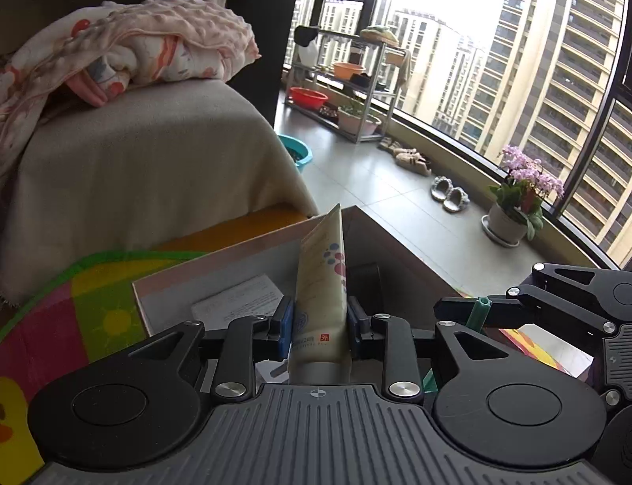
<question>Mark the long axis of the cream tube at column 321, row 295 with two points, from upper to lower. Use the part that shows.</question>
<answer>column 327, row 204 and column 314, row 385</answer>
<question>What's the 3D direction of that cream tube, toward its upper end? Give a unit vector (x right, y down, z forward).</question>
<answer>[0.07, -0.68, 0.73]</answer>
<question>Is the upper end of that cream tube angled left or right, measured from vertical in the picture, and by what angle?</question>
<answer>Right by 4°</answer>
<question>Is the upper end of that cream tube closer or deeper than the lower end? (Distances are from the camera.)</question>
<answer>Deeper</answer>
